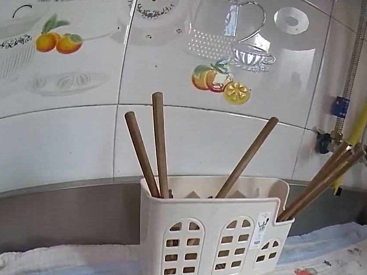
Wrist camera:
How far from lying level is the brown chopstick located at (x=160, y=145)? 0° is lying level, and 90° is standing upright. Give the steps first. Ends: lower (x=164, y=198); upper (x=157, y=92)
Axis, upper to lower (right, down, forward): x=0.03, y=0.93, z=0.36
Up: x=0.12, y=-0.98, z=-0.16
Result: 76 deg.
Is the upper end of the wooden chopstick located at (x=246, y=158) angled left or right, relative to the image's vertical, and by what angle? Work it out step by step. Ends: upper (x=276, y=117); lower (x=218, y=199)
Result: Right by 35 deg.
